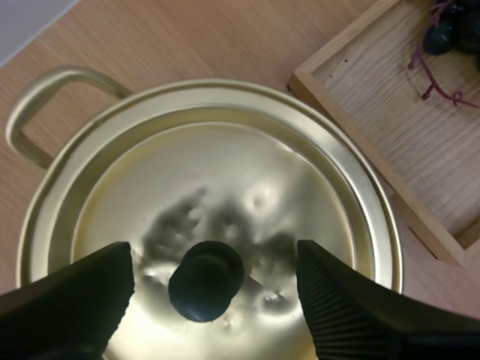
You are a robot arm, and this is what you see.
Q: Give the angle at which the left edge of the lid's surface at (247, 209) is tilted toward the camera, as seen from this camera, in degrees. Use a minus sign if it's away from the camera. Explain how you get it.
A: Normal (right, down, forward): x=-0.03, y=-0.03, z=-1.00
Result: 0
